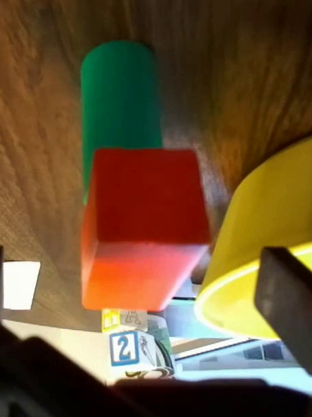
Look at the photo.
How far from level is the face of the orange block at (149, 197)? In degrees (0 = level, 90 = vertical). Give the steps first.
Normal (right, down, forward): x=0.15, y=-0.50, z=-0.85
Up: x=0.09, y=0.89, z=-0.44
Result: 87°
